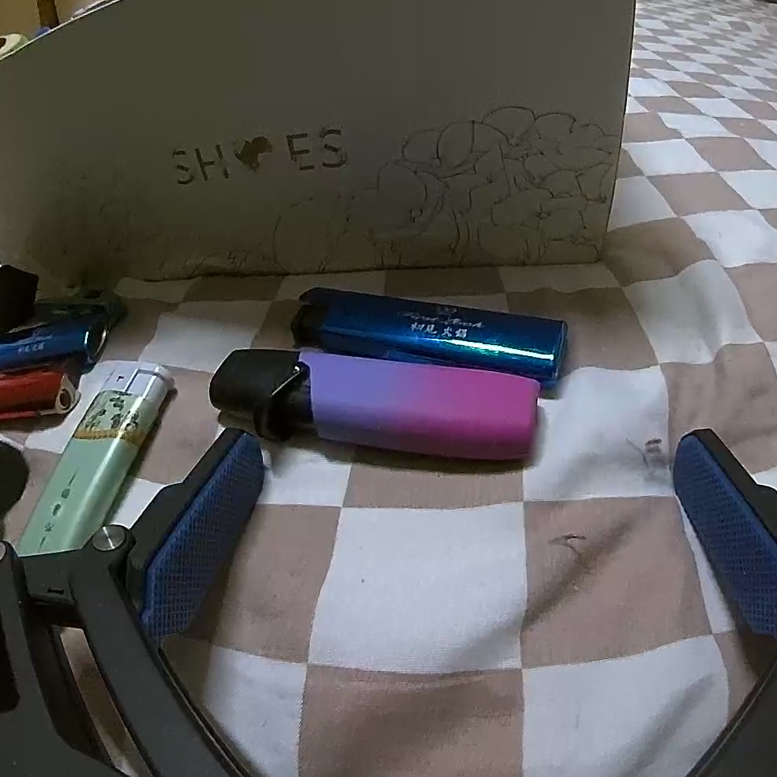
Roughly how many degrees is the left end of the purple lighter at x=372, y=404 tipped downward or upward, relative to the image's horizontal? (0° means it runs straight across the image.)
upward by 7 degrees
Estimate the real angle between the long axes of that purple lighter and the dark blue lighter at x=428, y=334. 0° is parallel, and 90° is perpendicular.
8 degrees
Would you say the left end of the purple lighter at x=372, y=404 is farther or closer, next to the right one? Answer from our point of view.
farther
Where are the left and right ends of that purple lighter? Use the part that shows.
x=211, y=378 and x=536, y=420
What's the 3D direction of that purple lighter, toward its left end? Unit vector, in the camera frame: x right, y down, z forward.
x=-0.96, y=-0.10, z=0.26
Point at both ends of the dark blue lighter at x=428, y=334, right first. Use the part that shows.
x=564, y=352 and x=293, y=313
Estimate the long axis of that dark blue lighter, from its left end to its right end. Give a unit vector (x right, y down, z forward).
x=0.91, y=0.17, z=-0.37
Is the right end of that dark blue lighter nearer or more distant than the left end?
nearer
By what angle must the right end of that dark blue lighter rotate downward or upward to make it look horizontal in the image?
turn it upward by 8 degrees
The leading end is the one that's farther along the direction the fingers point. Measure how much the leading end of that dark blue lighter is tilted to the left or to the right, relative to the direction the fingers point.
to the left by 75 degrees
